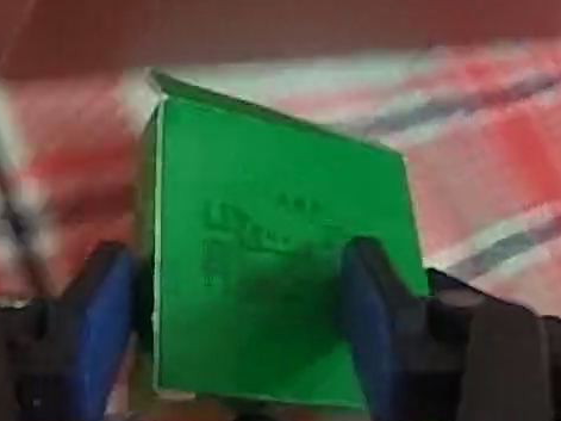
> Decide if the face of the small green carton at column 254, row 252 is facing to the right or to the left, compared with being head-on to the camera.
Right
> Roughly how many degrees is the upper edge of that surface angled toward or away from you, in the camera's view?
24 degrees away
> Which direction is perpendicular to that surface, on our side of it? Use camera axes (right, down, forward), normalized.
x=0.45, y=-0.40, z=-0.80
